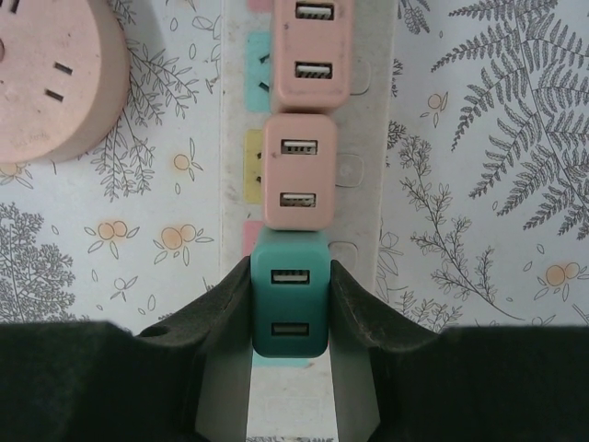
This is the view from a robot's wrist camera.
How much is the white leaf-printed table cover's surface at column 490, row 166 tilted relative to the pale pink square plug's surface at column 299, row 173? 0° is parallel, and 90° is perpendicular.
4°

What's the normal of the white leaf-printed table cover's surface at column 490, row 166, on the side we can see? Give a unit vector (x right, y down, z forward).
(0.01, 0.19, -0.98)

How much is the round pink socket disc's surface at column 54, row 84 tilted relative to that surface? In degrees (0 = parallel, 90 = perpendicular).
0°

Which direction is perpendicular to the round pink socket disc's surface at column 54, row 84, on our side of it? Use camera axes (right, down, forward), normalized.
(0.02, 0.18, -0.98)

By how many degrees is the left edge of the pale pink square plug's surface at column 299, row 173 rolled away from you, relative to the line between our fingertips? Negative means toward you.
2

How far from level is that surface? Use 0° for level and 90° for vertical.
4°

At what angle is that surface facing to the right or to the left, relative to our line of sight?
2° left

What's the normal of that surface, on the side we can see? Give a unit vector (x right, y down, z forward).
(-0.05, 0.18, -0.98)

